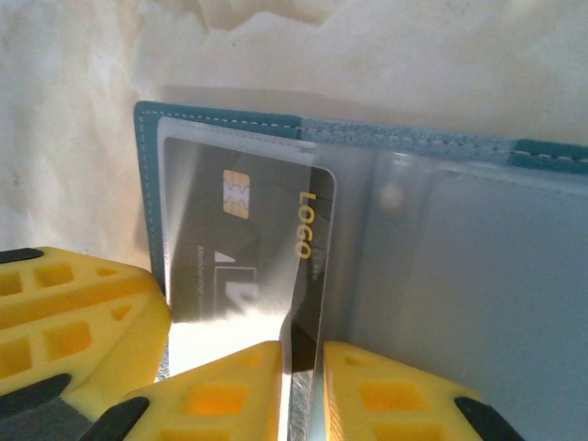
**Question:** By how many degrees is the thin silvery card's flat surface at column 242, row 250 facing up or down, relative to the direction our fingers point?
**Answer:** Up by 11°.

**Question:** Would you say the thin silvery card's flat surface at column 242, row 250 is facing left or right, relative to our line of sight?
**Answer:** Left.

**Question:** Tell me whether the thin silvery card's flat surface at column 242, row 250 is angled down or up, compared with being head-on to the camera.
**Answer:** Down.

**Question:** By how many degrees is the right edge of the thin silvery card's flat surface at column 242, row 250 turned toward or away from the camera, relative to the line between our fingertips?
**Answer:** Toward by 29°.

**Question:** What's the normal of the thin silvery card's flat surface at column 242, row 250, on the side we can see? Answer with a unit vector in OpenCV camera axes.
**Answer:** [-0.49, 0.23, -0.84]

